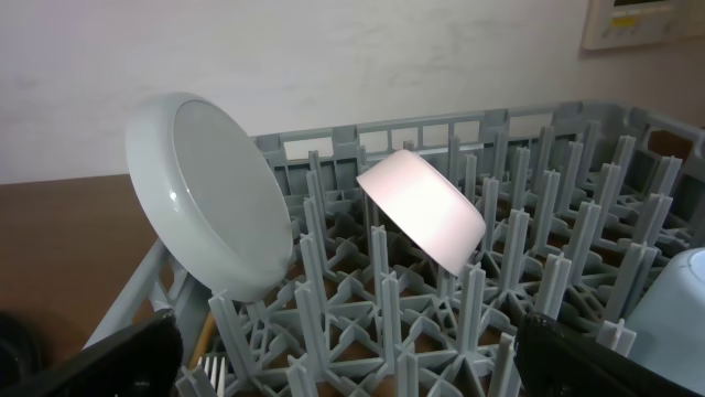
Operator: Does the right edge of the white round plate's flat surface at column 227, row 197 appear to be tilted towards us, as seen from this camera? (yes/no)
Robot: no
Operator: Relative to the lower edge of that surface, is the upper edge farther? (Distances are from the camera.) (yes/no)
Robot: yes
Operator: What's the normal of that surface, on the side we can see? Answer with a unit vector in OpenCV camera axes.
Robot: (0.91, -0.36, -0.19)
